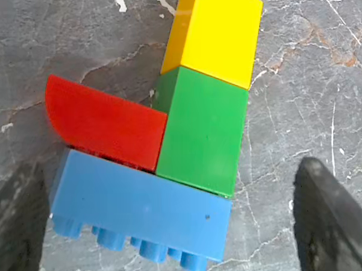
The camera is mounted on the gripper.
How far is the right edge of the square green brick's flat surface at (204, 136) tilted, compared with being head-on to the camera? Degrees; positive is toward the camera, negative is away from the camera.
-22
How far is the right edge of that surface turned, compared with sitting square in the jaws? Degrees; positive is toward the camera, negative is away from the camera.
-17
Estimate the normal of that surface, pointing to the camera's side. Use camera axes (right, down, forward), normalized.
(0.32, 0.00, -0.95)
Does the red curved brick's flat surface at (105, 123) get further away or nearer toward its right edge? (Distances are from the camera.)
Further away
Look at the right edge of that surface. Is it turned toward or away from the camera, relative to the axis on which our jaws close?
Away
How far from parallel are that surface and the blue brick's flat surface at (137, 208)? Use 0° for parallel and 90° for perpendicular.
1°
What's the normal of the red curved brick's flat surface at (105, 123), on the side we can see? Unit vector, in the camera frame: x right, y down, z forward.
(0.32, 0.02, -0.95)
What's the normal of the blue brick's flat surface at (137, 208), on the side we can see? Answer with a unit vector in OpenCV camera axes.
(0.31, 0.03, -0.95)
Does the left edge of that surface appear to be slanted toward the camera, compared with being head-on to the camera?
Yes
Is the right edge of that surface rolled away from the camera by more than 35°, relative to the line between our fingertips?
No
